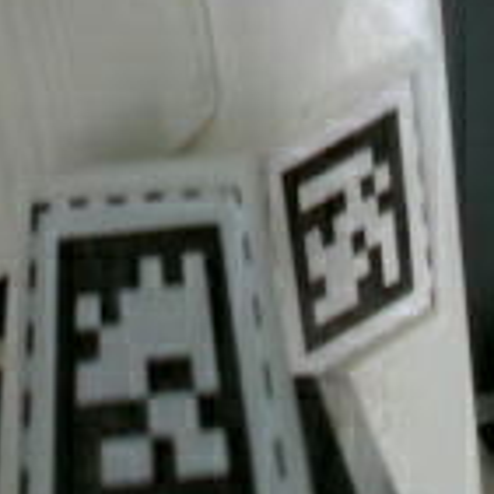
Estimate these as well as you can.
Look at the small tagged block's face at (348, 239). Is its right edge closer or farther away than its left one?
farther away
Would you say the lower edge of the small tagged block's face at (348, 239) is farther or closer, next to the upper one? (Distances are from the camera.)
farther
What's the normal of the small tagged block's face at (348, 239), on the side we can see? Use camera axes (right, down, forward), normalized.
[0.33, 0.38, -0.87]
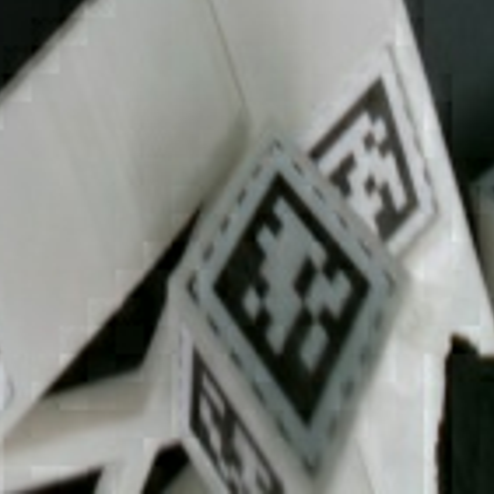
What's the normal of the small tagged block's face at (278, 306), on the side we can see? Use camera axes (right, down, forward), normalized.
[0.09, -0.54, -0.84]
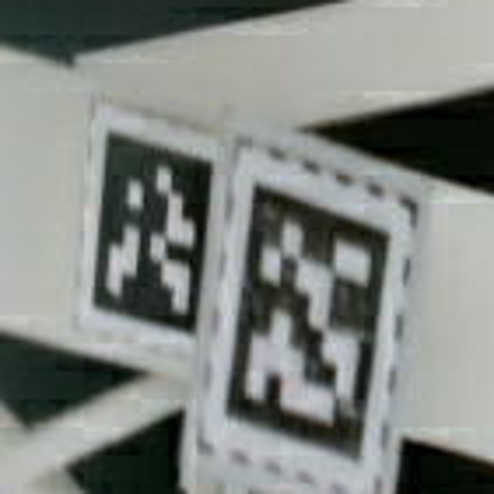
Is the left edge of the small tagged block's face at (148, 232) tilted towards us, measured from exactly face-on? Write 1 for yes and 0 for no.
0
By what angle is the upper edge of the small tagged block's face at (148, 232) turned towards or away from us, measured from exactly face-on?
2° towards
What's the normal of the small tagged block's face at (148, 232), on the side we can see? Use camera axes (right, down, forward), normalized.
[-0.18, 0.05, -0.98]
